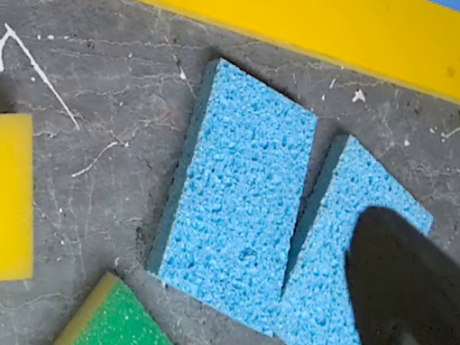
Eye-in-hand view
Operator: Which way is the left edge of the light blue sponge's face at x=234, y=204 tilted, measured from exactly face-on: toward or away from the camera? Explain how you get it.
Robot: Normal (right, down, forward): (0.56, 0.02, -0.83)
Result: Toward
